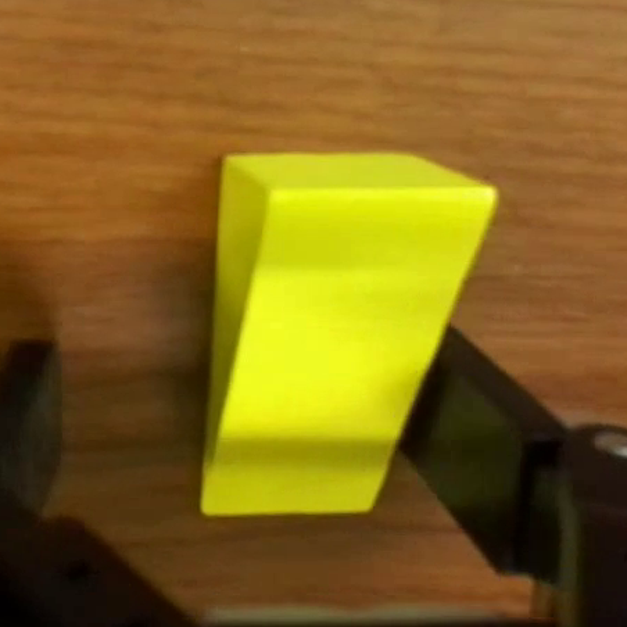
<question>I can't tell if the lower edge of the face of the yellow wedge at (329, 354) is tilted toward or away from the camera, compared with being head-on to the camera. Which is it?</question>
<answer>Away</answer>
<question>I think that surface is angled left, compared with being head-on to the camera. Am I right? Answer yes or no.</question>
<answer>No</answer>
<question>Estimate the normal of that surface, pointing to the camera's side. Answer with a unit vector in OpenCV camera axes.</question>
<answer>[0.17, 0.55, -0.82]</answer>
